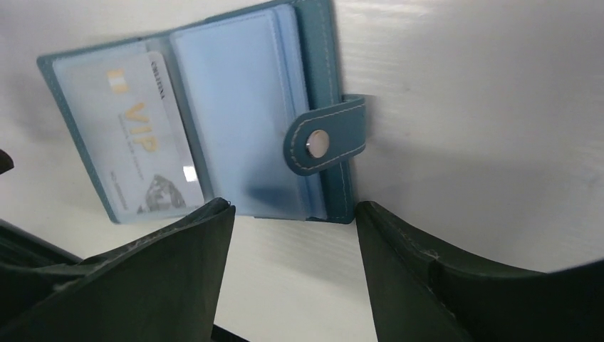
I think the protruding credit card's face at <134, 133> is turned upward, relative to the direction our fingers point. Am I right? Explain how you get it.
Normal (right, down, forward): [-0.21, 0.44, -0.87]
Fingers: [0.00, -0.77, 0.64]
Result: Yes
